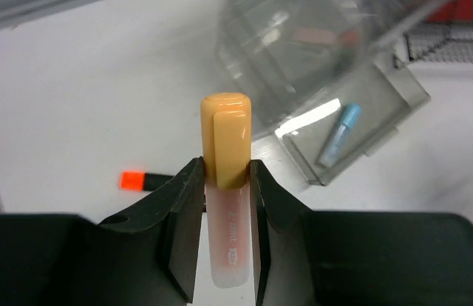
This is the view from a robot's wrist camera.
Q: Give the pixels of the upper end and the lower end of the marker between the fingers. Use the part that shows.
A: [224, 93] and [230, 287]
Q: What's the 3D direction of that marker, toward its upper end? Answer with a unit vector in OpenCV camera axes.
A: (-0.01, -0.89, -0.45)
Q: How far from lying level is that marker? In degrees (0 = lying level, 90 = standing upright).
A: 32 degrees
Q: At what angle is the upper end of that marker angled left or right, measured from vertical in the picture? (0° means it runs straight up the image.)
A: Left by 2 degrees
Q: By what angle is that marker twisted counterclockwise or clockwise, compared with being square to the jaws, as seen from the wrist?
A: 0 degrees
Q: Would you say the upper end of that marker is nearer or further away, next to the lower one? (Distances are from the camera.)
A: Nearer
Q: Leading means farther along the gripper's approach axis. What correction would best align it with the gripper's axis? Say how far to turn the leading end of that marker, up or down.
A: Turn it down by 62 degrees
